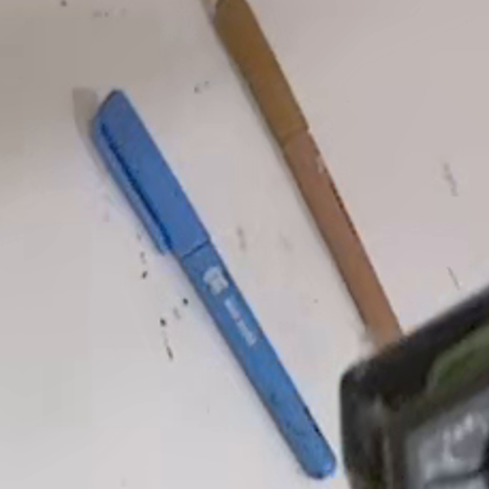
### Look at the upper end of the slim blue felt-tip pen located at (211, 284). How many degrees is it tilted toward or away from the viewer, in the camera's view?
3° away

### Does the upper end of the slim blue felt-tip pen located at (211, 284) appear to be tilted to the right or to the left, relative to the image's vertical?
Left

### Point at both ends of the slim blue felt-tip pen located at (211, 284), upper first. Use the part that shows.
(96, 97) and (331, 477)

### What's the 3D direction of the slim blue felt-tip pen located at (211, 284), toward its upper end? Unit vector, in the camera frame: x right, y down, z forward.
x=-0.56, y=-0.83, z=0.06

